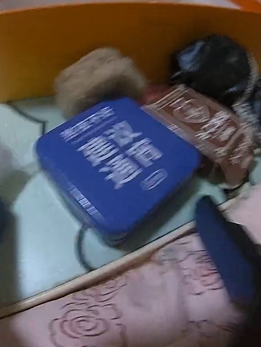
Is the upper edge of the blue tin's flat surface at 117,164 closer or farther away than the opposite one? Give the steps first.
Normal (right, down, forward): x=0.11, y=-0.50, z=-0.86
Result: farther away
